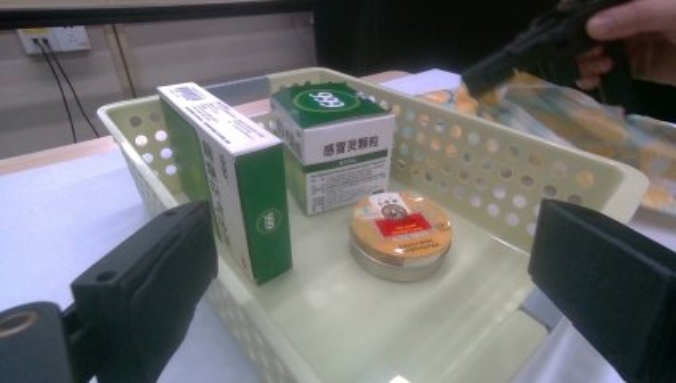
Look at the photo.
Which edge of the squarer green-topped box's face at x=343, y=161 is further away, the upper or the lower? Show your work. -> Normal (right, down, forward): x=0.42, y=0.48, z=-0.77
Result: Lower.
